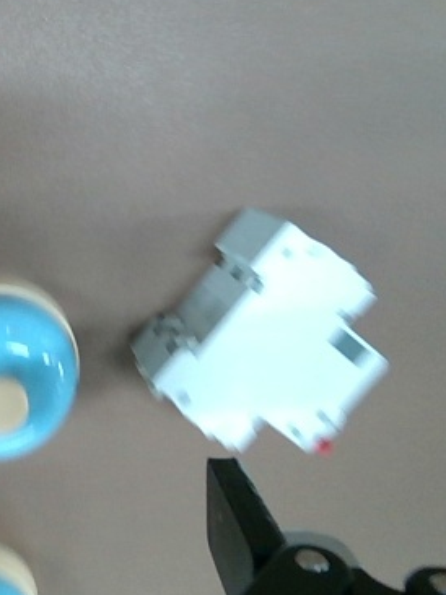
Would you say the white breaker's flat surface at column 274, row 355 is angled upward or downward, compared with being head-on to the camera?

Downward

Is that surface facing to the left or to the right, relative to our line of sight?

To the right

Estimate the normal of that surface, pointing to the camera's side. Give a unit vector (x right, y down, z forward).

x=0.35, y=0.30, z=-0.89

